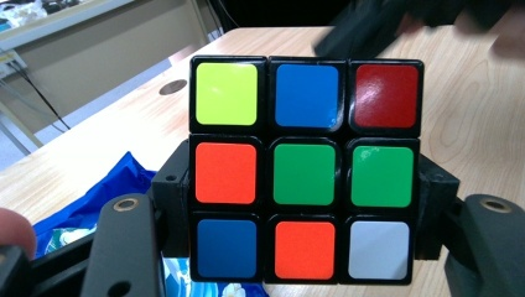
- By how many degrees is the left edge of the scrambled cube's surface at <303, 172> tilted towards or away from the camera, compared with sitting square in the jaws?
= 2° away from the camera
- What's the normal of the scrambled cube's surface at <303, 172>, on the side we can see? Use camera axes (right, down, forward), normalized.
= [-0.04, 0.06, -1.00]
